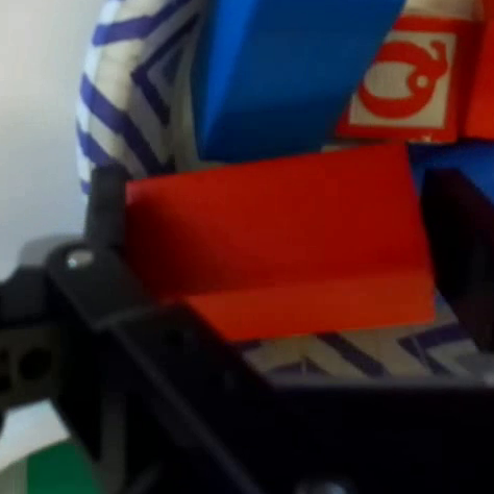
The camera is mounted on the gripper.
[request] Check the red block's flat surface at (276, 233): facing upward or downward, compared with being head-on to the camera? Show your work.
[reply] Normal (right, down, forward): (-0.02, -0.34, -0.94)
Result: Up
